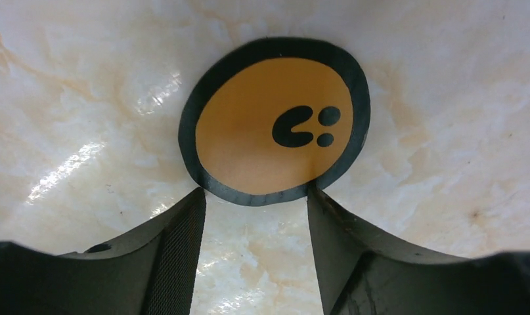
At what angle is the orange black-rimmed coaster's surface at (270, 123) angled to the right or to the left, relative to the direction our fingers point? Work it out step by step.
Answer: Normal (right, down, forward): [0.04, 0.57, -0.82]
Fingers: [-0.02, -0.76, 0.65]
Result: to the right by 1°
